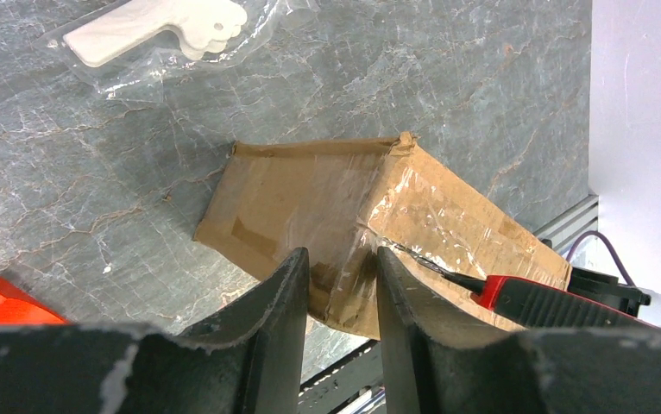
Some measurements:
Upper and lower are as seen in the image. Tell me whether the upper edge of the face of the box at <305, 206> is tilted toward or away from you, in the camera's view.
Away from me.

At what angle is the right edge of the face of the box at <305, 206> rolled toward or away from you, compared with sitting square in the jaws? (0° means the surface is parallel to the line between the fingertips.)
Toward me by 45°.

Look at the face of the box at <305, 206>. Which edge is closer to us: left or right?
The right edge.

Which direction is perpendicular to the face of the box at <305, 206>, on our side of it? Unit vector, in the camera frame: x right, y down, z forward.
x=-0.73, y=-0.36, z=-0.58

